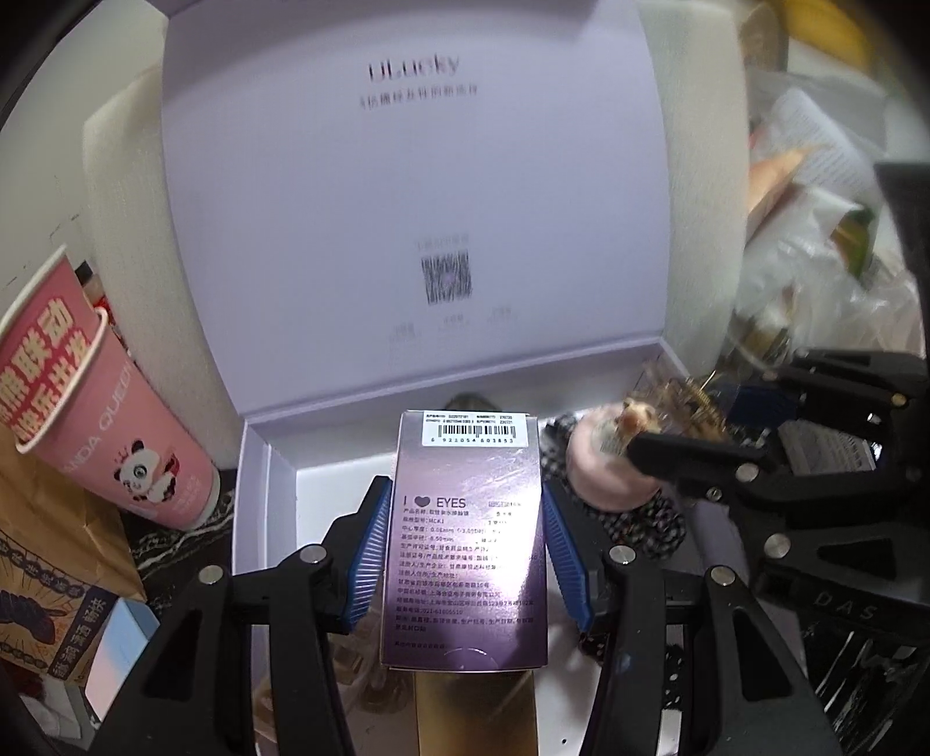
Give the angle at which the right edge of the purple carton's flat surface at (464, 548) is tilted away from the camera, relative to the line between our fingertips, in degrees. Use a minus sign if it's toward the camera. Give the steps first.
Normal (right, down, forward): (0.06, -0.60, -0.80)
Line between the fingertips: (1.00, 0.01, 0.02)
Result: 3
